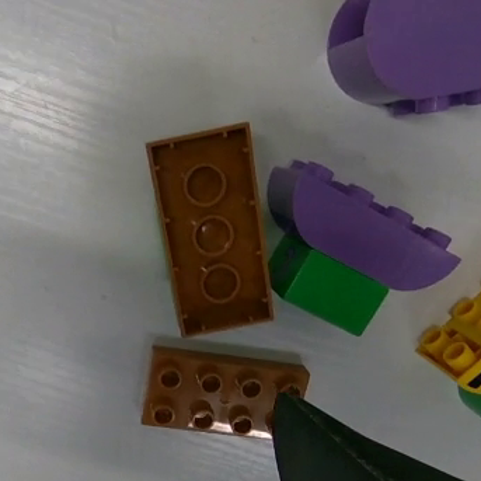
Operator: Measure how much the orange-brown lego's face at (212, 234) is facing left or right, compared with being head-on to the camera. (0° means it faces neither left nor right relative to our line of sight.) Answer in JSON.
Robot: {"direction": "right", "degrees": 5}
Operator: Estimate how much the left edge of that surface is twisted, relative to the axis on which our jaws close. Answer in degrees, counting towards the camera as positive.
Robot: -1
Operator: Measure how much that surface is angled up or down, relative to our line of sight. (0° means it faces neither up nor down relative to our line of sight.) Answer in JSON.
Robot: {"direction": "down", "degrees": 11}
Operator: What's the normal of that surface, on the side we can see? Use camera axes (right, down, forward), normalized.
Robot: (0.14, 0.19, -0.97)
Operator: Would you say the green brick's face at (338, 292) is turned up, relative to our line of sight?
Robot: no
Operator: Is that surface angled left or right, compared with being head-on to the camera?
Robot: right
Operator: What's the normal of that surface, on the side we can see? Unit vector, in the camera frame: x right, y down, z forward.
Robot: (0.20, 0.16, -0.97)
